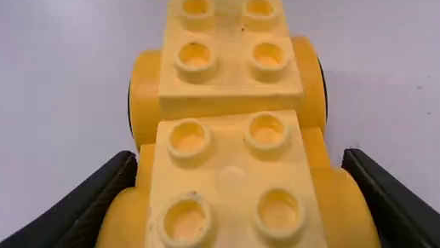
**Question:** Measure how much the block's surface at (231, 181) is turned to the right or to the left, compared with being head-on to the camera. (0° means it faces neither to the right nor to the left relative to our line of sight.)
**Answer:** to the left by 2 deg

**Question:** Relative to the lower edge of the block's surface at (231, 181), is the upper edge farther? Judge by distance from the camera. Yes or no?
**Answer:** yes

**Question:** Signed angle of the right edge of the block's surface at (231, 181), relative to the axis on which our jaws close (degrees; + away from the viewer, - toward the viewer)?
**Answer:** 0

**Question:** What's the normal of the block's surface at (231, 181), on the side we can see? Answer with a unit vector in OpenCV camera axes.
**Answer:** x=-0.06, y=-0.56, z=-0.82

